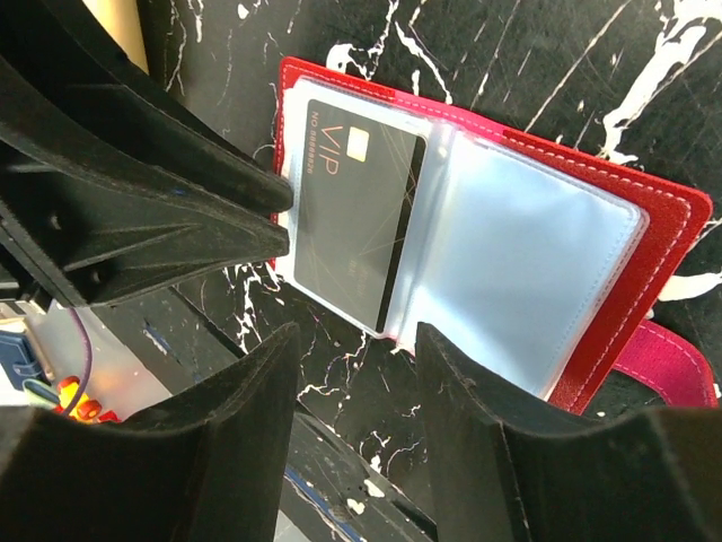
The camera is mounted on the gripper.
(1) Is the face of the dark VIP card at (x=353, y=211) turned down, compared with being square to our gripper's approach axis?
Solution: Nope
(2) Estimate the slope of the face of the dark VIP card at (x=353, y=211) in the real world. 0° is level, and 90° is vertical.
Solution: 4 deg
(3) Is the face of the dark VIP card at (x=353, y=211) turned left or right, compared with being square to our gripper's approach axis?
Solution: Left
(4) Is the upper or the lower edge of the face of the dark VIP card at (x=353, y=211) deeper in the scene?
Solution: The lower edge
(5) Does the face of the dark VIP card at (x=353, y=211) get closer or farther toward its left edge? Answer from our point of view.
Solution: Farther
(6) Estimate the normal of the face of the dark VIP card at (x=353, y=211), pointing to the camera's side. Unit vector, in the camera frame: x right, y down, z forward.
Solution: x=-0.62, y=0.32, z=-0.72
